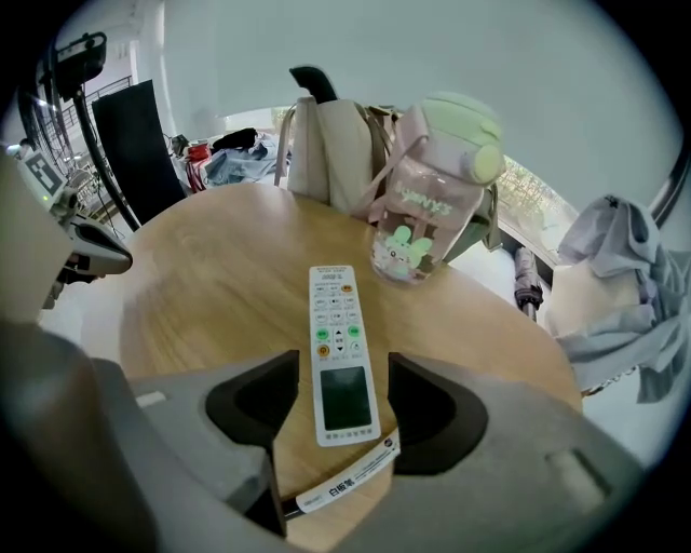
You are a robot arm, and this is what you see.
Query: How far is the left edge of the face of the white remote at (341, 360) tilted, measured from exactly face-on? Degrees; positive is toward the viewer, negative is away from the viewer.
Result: 2
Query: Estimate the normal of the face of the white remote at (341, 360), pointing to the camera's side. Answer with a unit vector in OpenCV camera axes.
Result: (0.06, -0.54, -0.84)
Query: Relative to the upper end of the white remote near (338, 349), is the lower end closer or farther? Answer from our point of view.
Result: Closer
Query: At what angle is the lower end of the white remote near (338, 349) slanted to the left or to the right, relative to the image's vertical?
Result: 5 degrees right
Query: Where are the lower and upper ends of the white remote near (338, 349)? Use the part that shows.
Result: (348, 444) and (331, 265)
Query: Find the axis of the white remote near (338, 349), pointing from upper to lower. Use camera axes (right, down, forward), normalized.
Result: (0.11, 0.84, -0.53)
